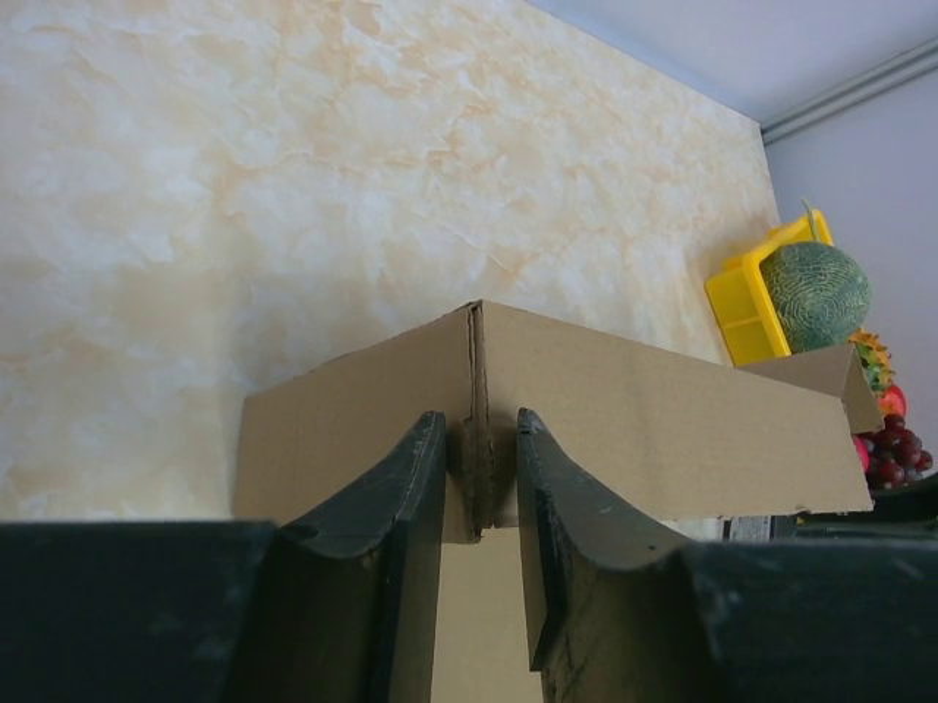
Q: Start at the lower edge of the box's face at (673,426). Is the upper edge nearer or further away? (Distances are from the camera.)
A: Further away
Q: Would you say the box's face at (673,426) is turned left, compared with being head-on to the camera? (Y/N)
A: N
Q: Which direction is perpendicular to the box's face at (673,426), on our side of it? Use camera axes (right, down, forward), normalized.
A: (0.61, -0.28, -0.74)
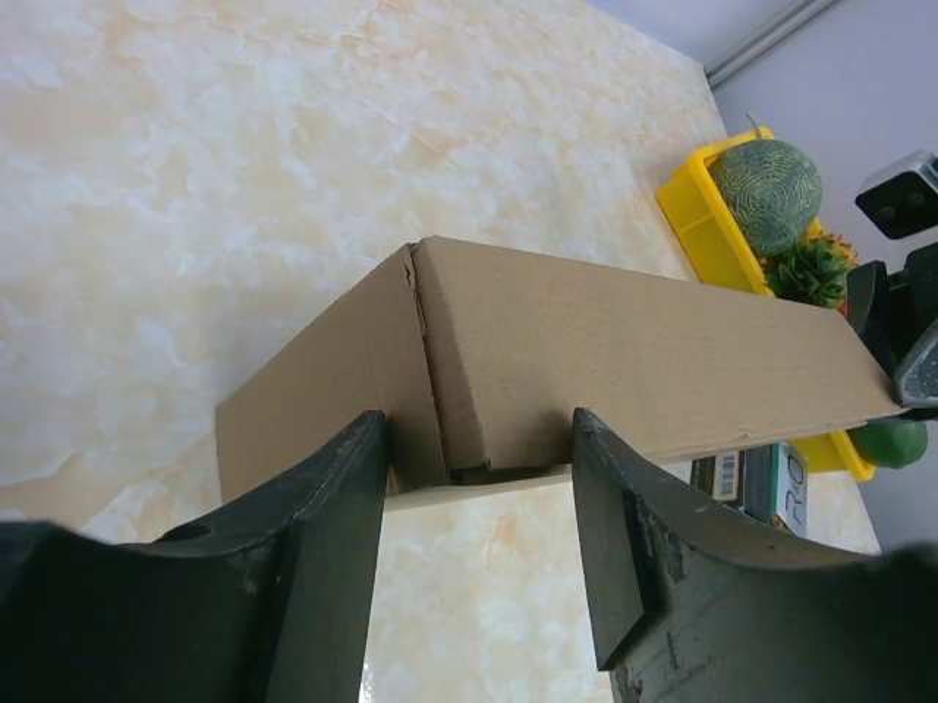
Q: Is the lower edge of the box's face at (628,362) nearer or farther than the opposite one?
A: Nearer
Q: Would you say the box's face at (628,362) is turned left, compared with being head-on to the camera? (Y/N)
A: N
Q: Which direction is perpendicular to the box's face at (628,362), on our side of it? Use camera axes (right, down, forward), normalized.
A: (0.56, -0.40, -0.72)
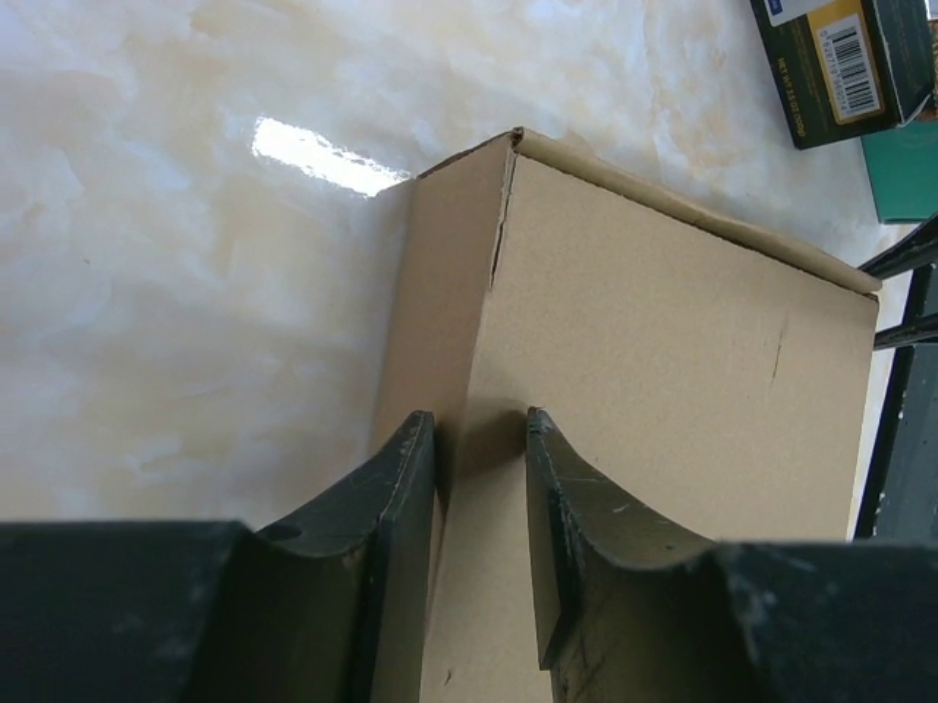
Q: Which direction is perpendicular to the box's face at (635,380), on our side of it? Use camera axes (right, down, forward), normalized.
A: (0.47, 0.07, -0.88)
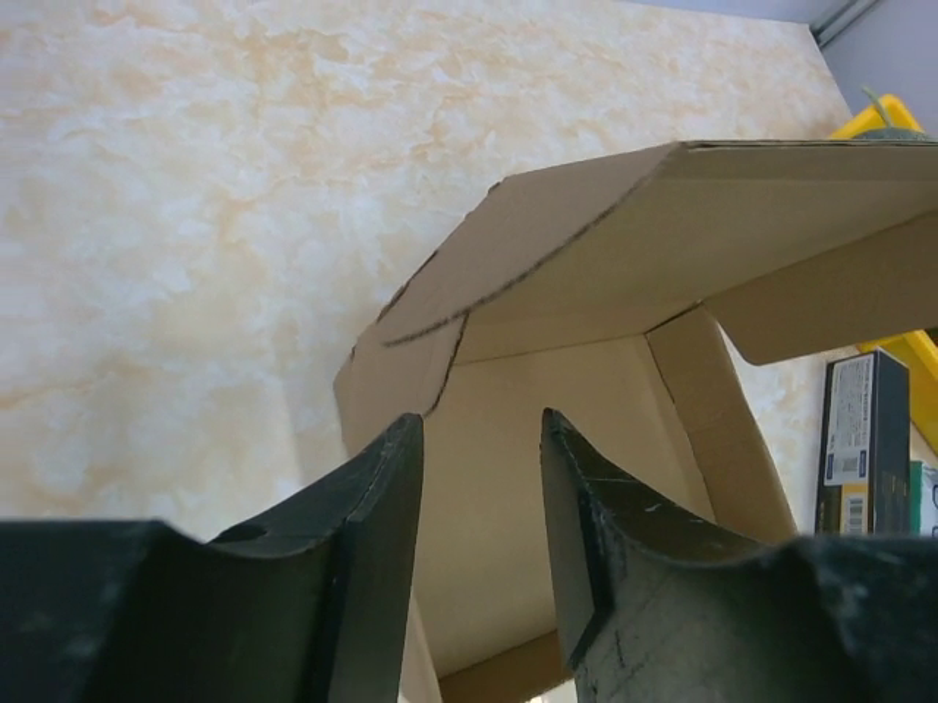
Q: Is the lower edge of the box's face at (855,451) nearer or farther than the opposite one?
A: Nearer
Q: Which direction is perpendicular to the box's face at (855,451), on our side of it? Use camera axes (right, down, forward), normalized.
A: (-0.84, -0.47, -0.28)
